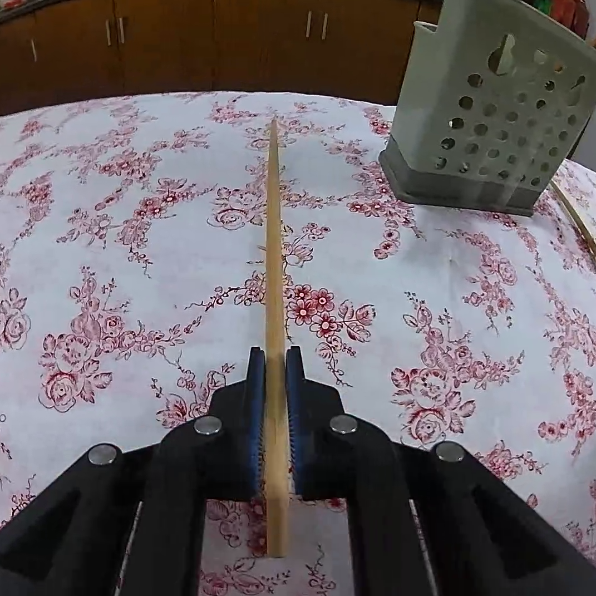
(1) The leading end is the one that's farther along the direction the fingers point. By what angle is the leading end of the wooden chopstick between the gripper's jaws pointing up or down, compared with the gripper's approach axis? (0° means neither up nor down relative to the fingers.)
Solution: up by 36 deg
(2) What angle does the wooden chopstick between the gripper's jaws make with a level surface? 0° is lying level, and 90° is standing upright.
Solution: 1 deg
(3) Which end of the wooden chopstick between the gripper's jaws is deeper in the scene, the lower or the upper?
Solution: the upper end
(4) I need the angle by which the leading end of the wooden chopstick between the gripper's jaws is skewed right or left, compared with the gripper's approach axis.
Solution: left by 1 deg
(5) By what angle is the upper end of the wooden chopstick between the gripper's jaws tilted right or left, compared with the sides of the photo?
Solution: left by 1 deg
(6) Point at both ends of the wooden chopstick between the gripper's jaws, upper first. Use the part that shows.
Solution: <272, 117> and <278, 557>
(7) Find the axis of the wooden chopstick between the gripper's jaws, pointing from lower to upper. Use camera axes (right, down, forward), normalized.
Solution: [-0.05, -0.82, 0.57]
